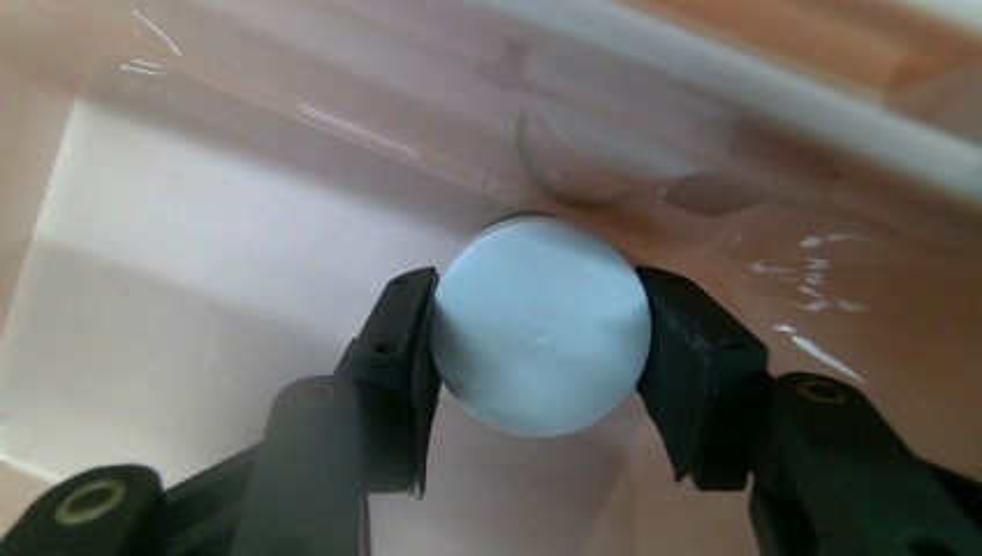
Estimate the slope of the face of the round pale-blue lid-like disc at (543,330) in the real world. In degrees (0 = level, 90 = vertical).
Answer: 1 degree
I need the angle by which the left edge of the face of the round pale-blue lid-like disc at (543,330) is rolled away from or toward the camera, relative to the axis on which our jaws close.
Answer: 1 degree away
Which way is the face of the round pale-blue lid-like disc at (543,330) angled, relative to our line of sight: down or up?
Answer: down
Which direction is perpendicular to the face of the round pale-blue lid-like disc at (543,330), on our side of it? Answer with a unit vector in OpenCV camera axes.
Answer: (-0.01, 0.11, -0.99)
